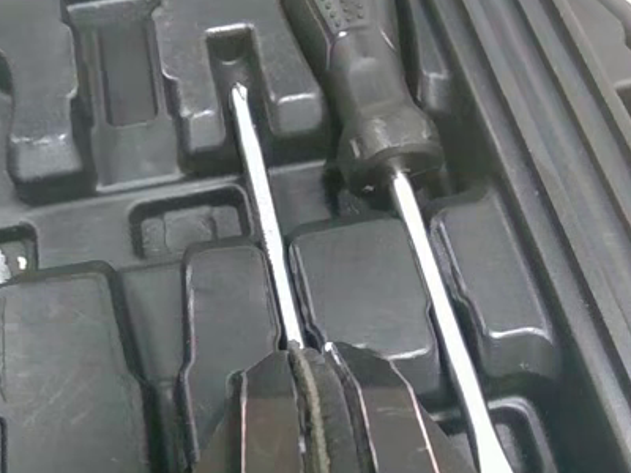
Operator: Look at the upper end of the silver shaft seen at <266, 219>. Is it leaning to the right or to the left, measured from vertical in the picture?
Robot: left
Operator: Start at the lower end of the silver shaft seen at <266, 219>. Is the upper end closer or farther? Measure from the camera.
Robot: farther
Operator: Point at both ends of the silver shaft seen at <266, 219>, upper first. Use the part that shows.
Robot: <235, 84> and <296, 347>
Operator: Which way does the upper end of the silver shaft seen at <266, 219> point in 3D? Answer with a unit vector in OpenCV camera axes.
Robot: (-0.22, -0.78, 0.58)
